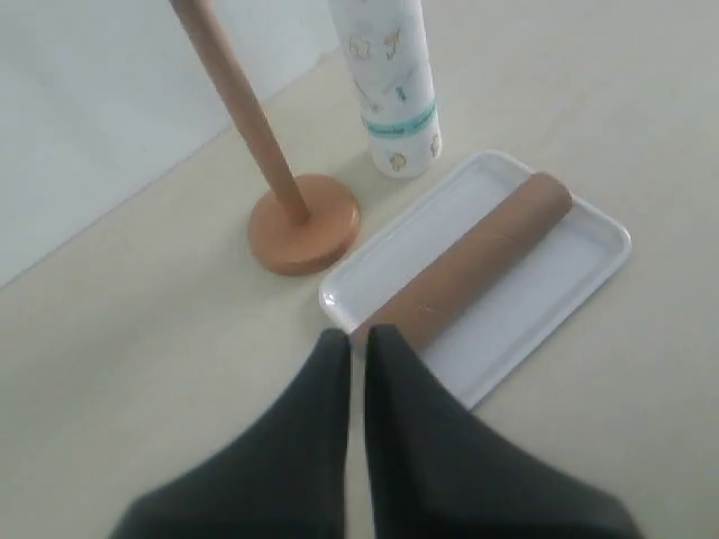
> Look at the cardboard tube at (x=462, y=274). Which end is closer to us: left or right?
Left
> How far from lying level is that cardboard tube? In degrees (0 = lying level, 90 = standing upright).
4 deg
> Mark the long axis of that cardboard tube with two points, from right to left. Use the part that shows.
(x=562, y=185) and (x=368, y=359)
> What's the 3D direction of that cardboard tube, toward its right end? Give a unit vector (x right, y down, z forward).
[0.74, -0.62, 0.25]
